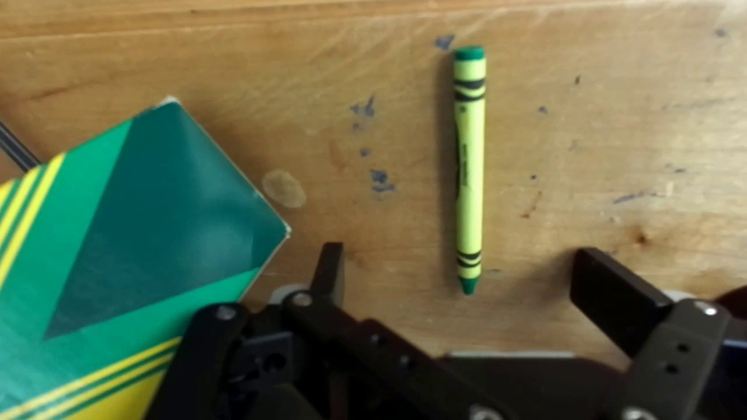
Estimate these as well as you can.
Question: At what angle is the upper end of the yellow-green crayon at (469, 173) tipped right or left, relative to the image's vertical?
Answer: Right by 1°.

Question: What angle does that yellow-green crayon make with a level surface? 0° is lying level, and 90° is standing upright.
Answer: 1°.

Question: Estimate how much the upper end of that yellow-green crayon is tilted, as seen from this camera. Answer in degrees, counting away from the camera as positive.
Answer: -28

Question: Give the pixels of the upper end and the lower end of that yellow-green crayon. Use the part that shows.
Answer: (471, 46) and (468, 294)

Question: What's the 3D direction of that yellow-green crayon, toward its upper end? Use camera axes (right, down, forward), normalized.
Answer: (-0.10, -0.86, -0.50)

